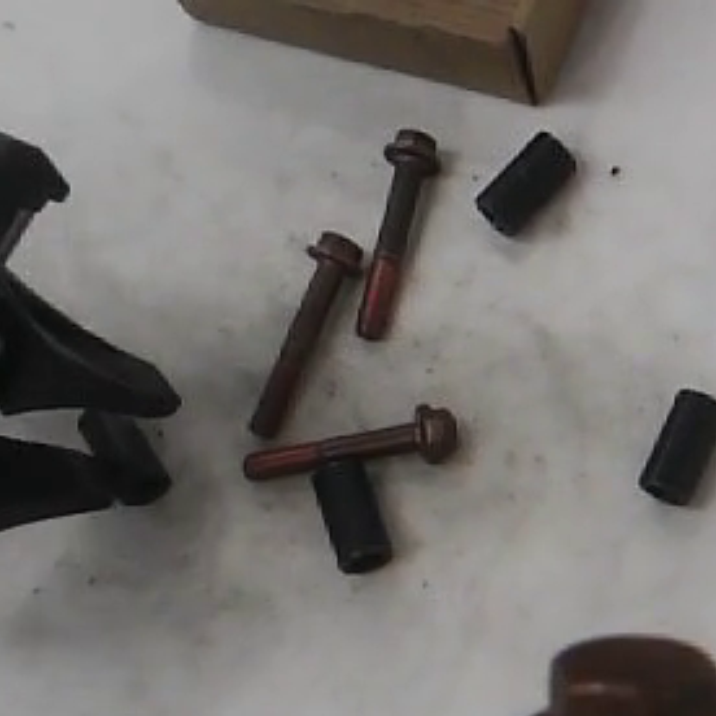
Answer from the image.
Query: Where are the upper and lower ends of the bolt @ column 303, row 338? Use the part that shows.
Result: column 345, row 237 and column 261, row 437
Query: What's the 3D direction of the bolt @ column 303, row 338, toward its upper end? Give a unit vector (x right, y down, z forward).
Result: x=0.39, y=-0.91, z=0.15
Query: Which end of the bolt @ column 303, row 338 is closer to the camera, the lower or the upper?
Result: The lower end.
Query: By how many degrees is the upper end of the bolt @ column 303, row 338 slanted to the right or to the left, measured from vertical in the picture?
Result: To the right by 23 degrees.
